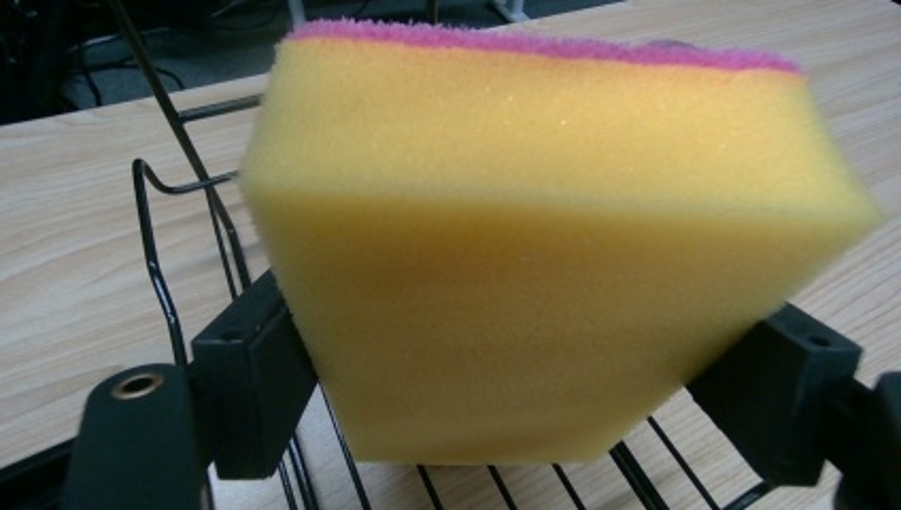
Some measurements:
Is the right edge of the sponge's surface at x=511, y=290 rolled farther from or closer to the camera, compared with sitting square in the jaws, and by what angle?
0 degrees.
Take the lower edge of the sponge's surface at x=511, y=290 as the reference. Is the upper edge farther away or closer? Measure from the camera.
Closer.
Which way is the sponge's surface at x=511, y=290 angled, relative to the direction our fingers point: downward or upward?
Downward.
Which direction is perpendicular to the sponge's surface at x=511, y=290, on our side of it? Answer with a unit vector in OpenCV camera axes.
x=0.00, y=0.79, z=-0.61
